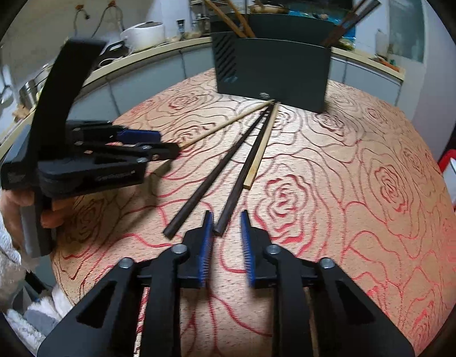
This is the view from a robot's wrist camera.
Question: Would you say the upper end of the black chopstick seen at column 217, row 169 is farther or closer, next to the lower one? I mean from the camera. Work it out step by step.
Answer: Ends: upper column 271, row 104; lower column 165, row 236
Axis, lower to upper (right, down, forward): (0.47, -0.66, 0.59)
Result: Farther

